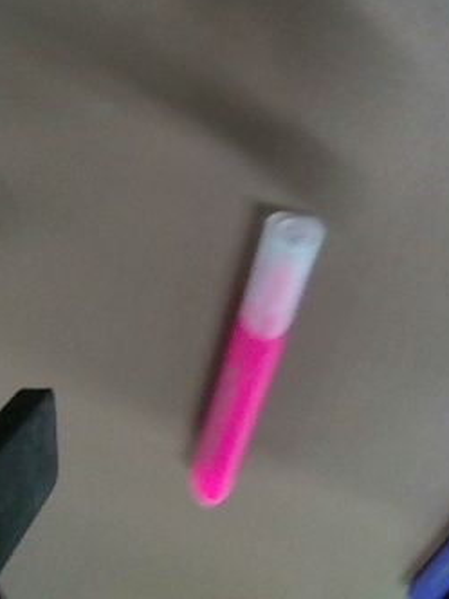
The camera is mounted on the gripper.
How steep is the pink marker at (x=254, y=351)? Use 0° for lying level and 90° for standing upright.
2°

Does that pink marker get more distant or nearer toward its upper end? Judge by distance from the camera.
nearer

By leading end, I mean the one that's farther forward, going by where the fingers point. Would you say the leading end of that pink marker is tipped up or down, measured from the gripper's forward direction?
down

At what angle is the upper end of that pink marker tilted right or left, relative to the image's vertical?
18° right

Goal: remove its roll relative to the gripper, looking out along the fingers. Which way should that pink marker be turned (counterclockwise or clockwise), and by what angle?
turn it 18° counterclockwise

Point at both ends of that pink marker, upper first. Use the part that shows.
(x=299, y=212) and (x=204, y=505)

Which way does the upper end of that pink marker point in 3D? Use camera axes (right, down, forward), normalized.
[0.18, -0.69, -0.70]

